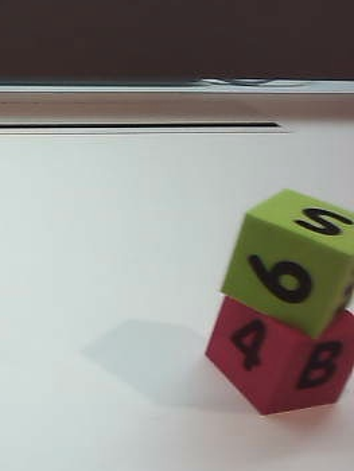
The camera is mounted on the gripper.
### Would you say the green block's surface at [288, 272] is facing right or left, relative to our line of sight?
Left

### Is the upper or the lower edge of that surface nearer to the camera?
Upper

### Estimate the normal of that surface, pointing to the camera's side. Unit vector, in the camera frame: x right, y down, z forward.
(-0.51, 0.28, -0.81)

